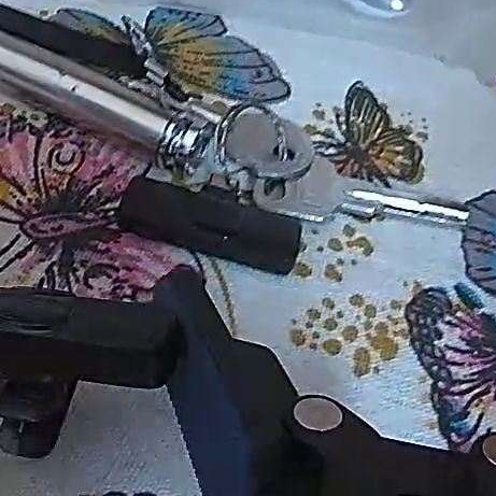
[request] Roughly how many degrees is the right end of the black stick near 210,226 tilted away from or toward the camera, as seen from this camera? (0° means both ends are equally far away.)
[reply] Toward the camera by 6 deg.
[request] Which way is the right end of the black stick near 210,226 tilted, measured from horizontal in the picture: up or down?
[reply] Down.
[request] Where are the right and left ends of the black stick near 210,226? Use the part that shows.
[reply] 300,255 and 121,197
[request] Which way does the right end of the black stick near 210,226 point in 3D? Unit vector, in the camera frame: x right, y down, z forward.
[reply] (0.95, 0.31, -0.04)
